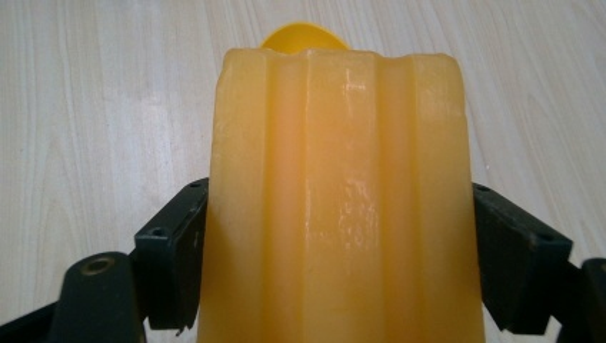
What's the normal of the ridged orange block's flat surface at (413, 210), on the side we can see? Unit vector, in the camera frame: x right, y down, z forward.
[0.00, -0.14, -0.99]

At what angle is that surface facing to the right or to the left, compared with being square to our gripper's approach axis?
left by 1°

